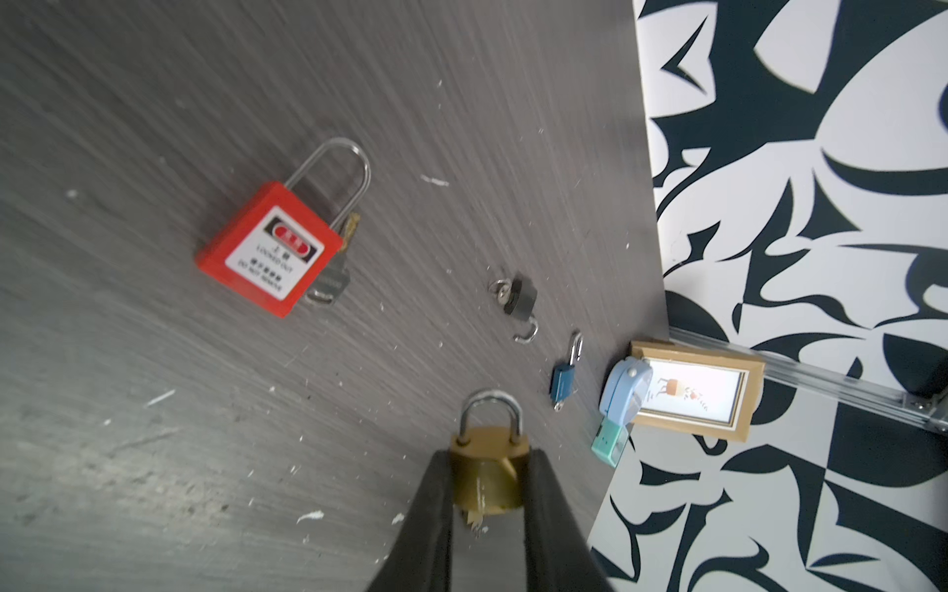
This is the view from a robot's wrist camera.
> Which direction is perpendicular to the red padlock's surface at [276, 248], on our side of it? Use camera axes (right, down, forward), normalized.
[0.69, 0.23, -0.69]
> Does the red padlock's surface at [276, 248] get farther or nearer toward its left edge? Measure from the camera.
Nearer.
